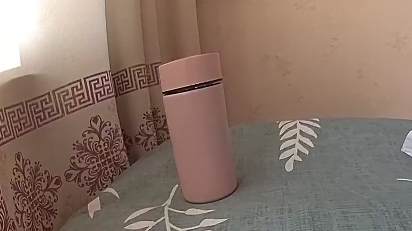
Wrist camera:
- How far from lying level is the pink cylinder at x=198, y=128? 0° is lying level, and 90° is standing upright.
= 89°
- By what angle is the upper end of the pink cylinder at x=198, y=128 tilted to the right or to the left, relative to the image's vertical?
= to the left by 9°
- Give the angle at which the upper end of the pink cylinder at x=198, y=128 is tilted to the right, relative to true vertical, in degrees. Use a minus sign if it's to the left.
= 0
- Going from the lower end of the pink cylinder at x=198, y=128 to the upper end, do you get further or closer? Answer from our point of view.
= closer
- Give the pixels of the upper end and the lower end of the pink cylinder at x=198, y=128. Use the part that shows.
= x=189, y=56 and x=211, y=201
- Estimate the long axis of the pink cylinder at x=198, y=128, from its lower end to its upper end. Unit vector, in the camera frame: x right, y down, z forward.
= [-0.16, -0.97, -0.16]
